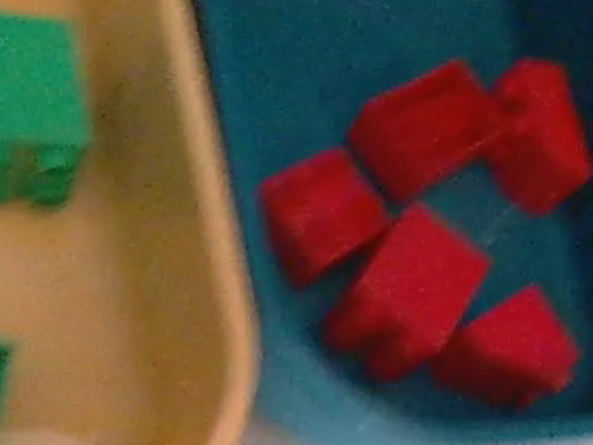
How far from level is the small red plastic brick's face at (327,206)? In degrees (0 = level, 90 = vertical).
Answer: 5°.
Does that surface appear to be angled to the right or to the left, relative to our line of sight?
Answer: To the right.
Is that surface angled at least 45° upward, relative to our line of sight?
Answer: No.
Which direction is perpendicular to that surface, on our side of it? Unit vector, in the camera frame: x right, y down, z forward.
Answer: x=0.29, y=-0.41, z=-0.87
